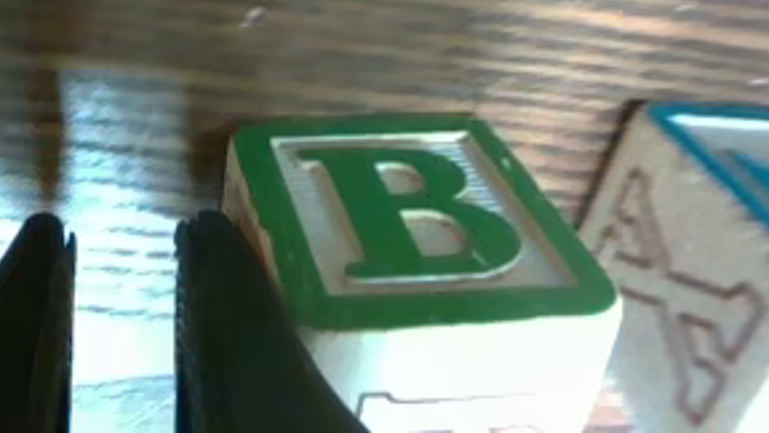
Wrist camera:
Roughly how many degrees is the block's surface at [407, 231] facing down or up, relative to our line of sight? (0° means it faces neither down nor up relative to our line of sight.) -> 39 degrees up.
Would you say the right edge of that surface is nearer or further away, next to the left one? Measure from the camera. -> Further away.
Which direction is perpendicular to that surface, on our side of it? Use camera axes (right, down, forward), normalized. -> x=0.26, y=-0.62, z=-0.74
